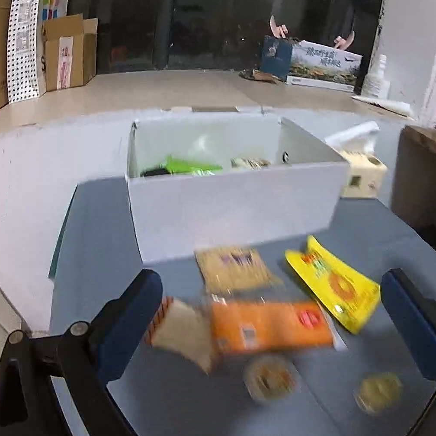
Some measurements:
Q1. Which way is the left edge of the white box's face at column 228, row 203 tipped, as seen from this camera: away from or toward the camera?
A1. toward the camera

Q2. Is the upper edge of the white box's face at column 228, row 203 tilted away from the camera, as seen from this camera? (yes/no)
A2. no

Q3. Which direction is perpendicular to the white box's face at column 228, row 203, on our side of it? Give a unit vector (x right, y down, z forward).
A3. x=0.28, y=0.62, z=-0.73

